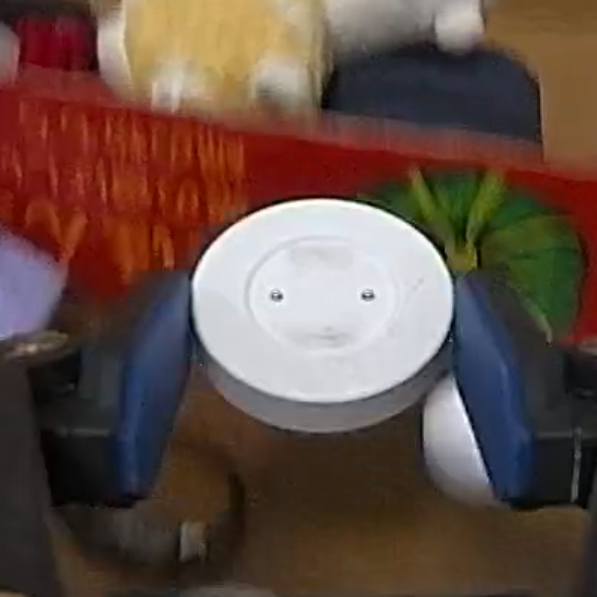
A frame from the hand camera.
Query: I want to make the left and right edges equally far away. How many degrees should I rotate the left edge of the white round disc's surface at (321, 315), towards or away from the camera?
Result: turn it 2° away from the camera
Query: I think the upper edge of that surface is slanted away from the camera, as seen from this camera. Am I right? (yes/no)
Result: yes
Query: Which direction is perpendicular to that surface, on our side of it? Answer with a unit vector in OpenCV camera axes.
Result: x=0.01, y=-0.57, z=-0.82
